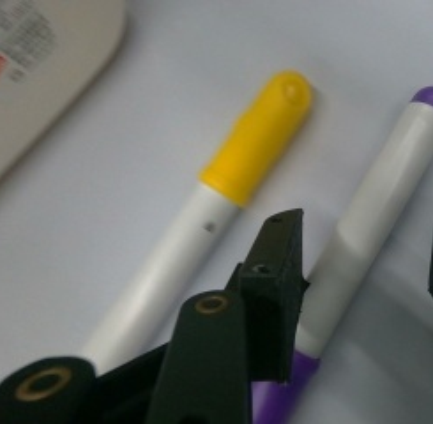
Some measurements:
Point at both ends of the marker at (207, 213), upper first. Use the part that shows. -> (303, 76) and (97, 373)
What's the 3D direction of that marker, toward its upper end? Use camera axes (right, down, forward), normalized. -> [0.55, -0.83, -0.01]
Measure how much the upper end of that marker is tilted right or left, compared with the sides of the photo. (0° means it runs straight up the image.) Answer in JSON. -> {"direction": "right", "degrees": 35}
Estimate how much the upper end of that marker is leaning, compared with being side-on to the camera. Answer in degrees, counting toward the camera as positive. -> 2
